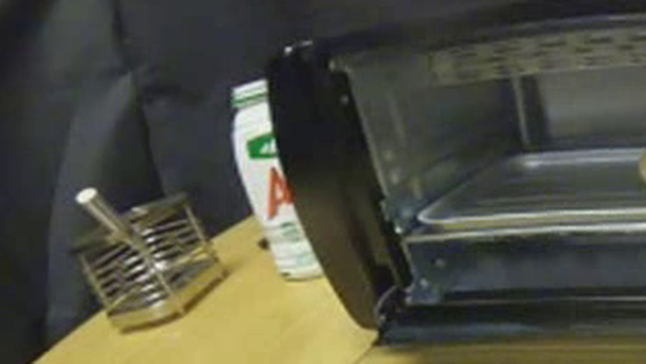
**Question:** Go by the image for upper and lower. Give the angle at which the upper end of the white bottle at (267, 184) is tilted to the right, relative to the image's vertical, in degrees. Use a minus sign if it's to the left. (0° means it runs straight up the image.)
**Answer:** -16

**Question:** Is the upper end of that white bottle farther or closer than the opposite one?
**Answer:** closer

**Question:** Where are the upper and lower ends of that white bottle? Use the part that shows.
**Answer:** (242, 85) and (300, 283)

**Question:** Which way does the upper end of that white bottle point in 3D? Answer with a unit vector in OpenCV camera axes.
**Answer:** [-0.25, -0.92, -0.31]

